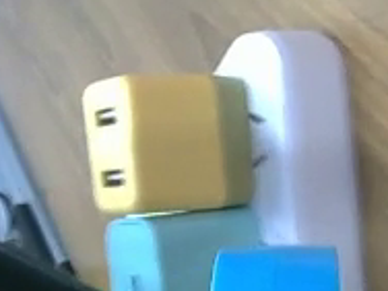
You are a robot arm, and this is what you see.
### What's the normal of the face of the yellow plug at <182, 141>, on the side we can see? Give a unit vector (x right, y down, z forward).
(0.55, -0.08, -0.83)

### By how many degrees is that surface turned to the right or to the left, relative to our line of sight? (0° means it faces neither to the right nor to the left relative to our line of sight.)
to the right by 33°

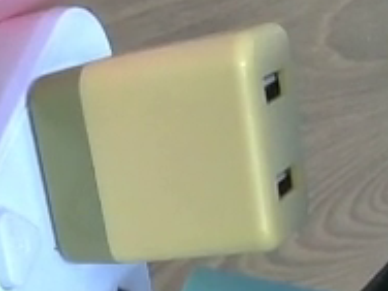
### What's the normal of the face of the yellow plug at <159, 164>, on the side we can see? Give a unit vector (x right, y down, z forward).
(-0.33, 0.18, -0.93)

